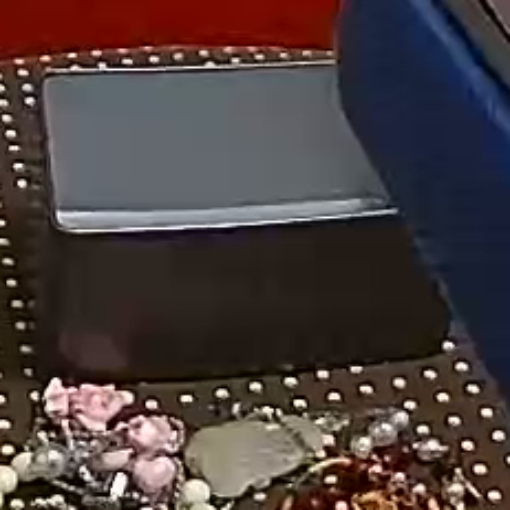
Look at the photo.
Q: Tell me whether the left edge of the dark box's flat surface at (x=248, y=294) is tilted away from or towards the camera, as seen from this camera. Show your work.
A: Normal (right, down, forward): x=0.21, y=0.63, z=-0.75
Result: Towards
